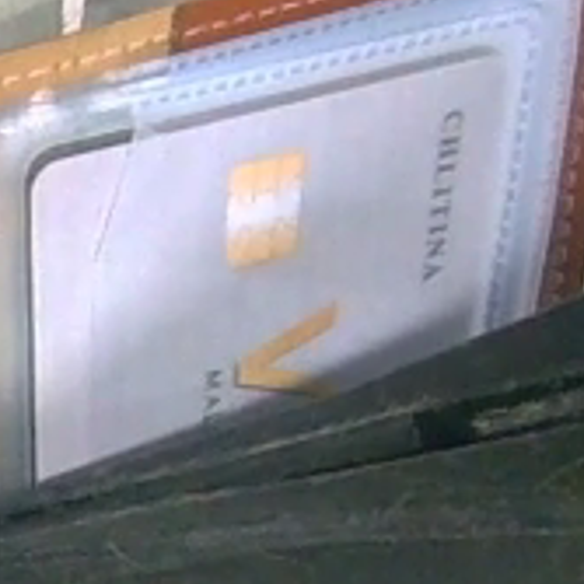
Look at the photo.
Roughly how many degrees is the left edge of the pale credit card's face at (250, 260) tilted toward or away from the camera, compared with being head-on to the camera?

toward by 40 degrees

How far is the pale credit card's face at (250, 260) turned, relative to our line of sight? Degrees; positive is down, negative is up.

13

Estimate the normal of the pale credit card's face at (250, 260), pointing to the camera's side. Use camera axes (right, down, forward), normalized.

(0.65, 0.19, -0.74)

